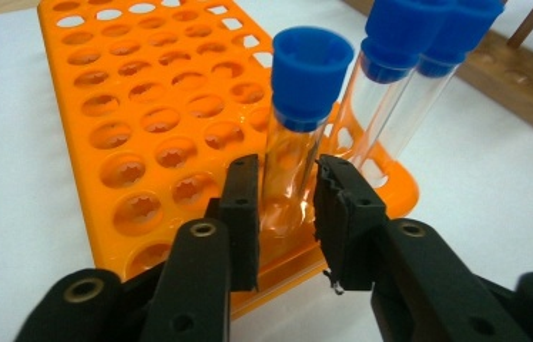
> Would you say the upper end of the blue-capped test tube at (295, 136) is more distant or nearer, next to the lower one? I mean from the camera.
nearer
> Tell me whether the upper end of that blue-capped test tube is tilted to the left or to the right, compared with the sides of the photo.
right
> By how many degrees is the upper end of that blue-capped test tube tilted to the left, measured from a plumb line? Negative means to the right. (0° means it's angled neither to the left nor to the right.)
-1
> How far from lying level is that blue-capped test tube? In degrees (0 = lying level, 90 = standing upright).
87 deg
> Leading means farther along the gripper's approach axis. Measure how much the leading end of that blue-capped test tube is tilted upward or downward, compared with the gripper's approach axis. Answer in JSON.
{"direction": "down", "degrees": 52}
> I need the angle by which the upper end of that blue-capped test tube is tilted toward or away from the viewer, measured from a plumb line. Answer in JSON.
{"direction": "toward", "degrees": 2}
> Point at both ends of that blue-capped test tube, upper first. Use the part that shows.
(319, 28) and (273, 236)
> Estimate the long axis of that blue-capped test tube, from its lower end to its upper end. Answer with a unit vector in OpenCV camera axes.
(0.07, -0.57, -0.82)
